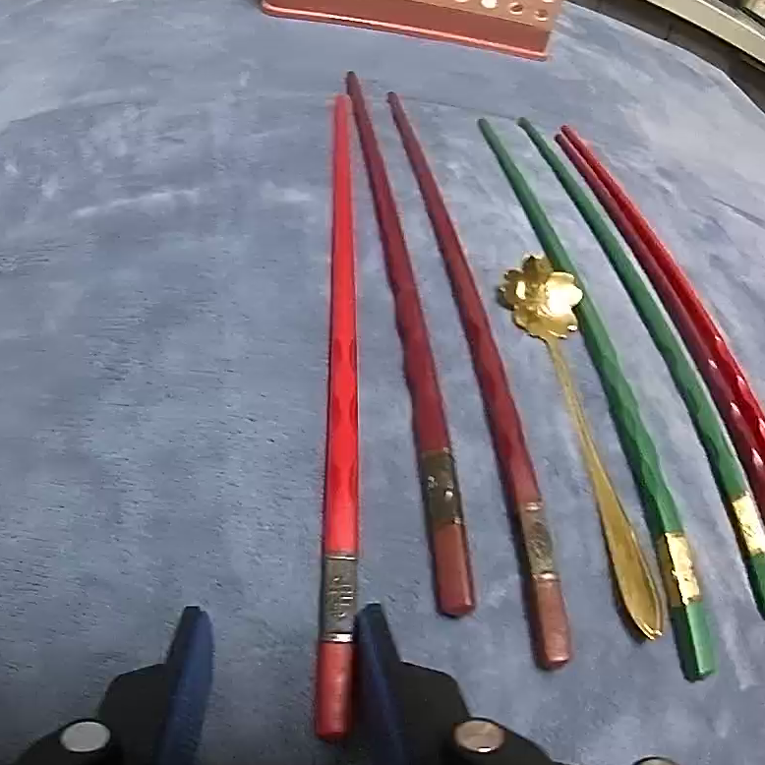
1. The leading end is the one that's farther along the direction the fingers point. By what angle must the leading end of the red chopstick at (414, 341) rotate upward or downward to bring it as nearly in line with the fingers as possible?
Turn it 47° down.
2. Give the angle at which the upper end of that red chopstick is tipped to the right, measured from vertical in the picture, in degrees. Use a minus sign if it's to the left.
-11
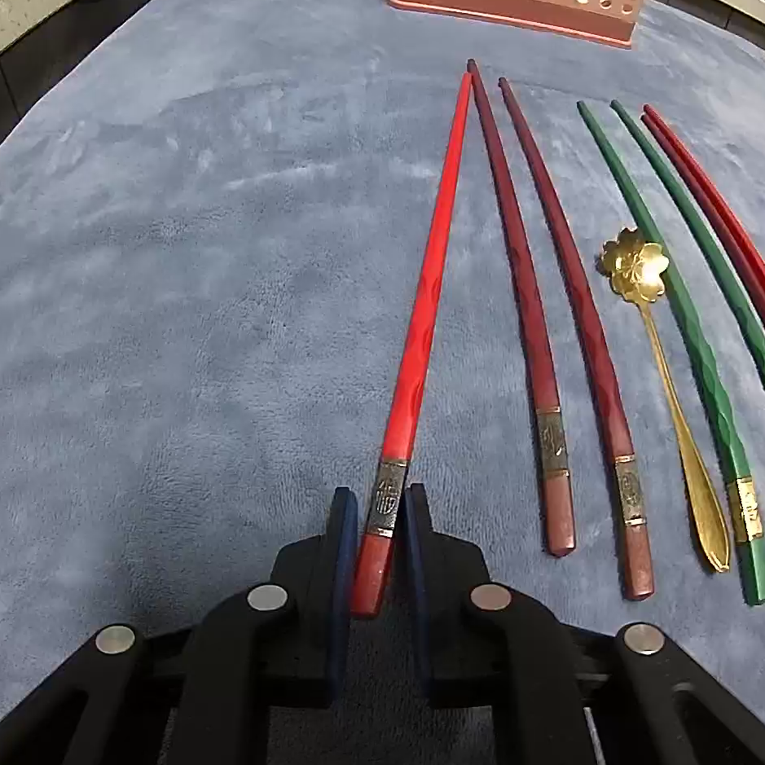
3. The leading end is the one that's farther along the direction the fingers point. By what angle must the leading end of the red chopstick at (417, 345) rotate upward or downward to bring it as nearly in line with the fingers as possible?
Turn it 45° down.
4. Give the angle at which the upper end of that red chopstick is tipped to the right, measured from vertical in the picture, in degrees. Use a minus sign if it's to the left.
11
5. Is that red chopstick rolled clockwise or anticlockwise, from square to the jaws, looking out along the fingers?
Clockwise.
